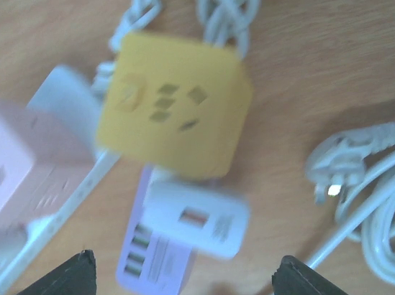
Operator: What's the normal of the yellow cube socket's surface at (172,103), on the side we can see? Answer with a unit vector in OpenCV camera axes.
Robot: (-0.25, -0.06, -0.97)
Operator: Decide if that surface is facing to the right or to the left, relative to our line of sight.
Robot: to the left
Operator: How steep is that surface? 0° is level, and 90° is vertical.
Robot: 3°
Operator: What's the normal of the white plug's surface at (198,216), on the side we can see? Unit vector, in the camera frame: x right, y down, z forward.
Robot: (-0.20, -0.04, -0.98)
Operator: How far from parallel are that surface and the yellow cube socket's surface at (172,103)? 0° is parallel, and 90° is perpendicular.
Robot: 4°
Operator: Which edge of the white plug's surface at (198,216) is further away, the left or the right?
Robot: the left edge
